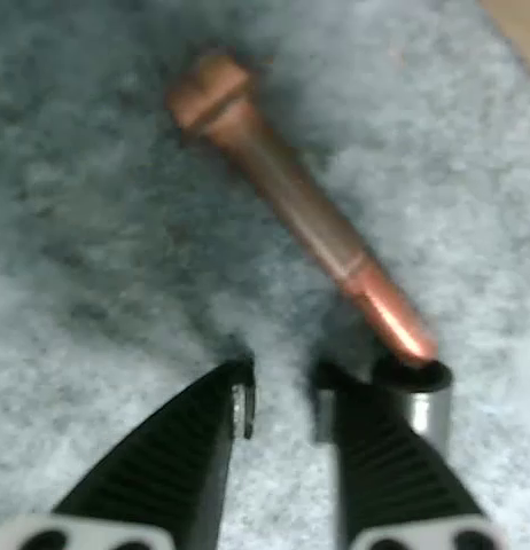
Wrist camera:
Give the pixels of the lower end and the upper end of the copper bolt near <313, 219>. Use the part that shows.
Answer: <429, 361> and <190, 68>
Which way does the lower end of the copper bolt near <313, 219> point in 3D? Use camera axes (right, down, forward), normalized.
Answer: (0.64, 0.72, 0.28)
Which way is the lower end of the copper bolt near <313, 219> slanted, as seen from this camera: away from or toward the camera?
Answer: away from the camera
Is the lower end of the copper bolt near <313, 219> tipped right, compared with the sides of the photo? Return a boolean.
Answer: true
